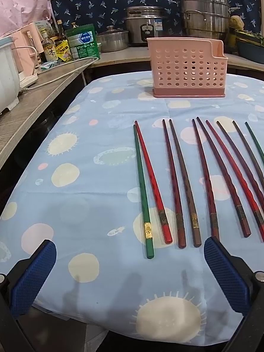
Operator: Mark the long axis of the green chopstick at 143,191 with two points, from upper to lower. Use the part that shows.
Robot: 134,124 and 150,258
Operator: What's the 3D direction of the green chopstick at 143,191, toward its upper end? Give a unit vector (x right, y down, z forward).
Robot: [-0.06, -0.72, 0.69]
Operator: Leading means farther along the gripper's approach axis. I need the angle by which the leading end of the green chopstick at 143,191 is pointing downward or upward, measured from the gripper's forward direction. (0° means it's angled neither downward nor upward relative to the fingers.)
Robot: 34 degrees upward
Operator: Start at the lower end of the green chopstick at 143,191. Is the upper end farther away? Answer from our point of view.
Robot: yes
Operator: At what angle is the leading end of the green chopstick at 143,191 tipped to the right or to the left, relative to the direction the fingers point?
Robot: 3 degrees to the left
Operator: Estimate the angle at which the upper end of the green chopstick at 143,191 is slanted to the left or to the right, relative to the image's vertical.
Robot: 7 degrees to the left
